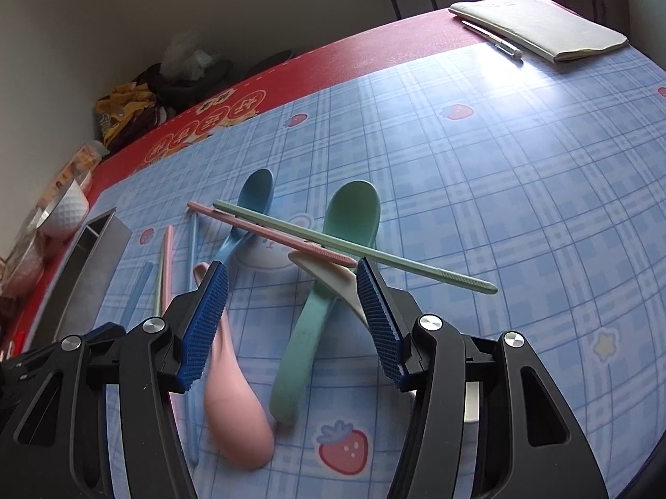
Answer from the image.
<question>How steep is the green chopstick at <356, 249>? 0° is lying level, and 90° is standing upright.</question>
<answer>2°.</answer>
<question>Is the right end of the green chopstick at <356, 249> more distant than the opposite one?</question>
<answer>No.</answer>
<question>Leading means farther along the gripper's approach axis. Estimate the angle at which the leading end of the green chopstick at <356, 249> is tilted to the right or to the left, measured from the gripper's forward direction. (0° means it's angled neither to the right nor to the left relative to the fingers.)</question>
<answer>Left by 47°.</answer>
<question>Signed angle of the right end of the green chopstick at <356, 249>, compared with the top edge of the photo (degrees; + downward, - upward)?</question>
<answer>17</answer>
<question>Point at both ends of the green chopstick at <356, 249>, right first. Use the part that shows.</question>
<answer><498, 290> and <213, 202></answer>
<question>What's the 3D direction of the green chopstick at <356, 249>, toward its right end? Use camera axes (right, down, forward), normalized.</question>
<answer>(0.82, 0.28, -0.51)</answer>
